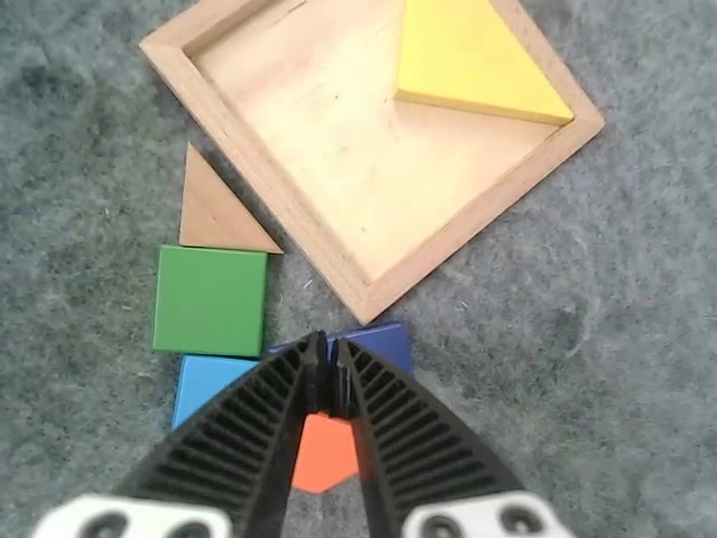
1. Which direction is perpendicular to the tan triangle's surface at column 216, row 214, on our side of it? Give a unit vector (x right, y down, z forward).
(0.16, -0.01, -0.99)
